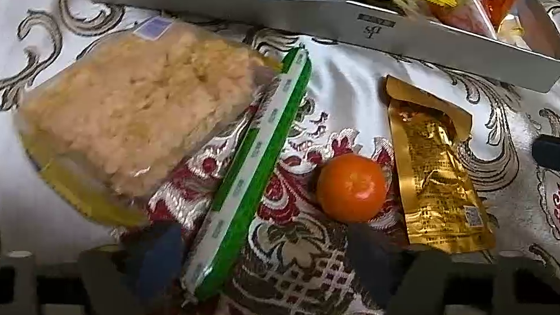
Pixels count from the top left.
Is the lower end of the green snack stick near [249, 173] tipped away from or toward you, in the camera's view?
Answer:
Toward
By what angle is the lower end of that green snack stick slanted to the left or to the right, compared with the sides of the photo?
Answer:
Left by 24 deg
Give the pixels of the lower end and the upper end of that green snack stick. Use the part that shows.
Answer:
[193, 297] and [306, 48]
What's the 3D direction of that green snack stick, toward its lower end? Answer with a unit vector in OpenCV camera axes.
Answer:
x=-0.33, y=0.80, z=-0.51
